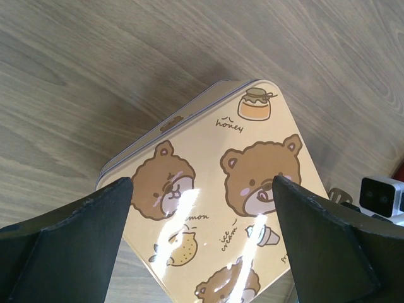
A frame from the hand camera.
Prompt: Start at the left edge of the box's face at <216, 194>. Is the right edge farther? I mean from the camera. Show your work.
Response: Normal (right, down, forward): x=0.32, y=0.17, z=-0.93
Result: Yes.

